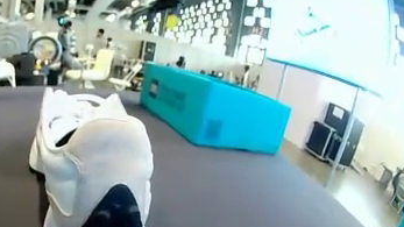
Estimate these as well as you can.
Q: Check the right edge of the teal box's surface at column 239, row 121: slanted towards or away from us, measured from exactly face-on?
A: Away
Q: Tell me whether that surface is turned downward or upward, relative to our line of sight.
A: Down
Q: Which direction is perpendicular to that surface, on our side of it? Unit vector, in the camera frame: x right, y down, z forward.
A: [0.53, 0.29, -0.80]
